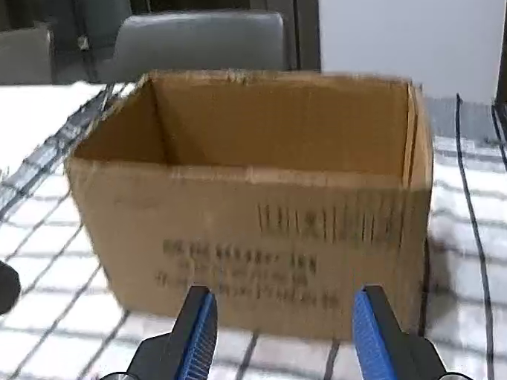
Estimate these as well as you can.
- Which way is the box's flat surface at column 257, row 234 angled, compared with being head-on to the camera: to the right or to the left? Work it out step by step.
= Normal (right, down, forward): x=-0.26, y=0.60, z=-0.76
Result: left
